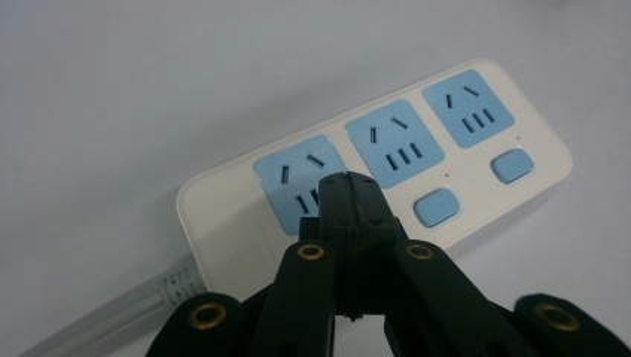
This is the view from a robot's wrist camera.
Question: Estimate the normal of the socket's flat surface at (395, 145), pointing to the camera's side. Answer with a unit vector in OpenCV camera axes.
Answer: (0.08, -0.34, -0.94)

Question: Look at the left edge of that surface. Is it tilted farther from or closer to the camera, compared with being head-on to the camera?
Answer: closer to the camera

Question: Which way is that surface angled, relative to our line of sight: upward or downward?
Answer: upward

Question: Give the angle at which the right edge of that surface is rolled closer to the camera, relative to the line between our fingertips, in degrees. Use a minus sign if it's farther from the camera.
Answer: -5

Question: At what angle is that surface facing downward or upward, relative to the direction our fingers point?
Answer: upward by 37°

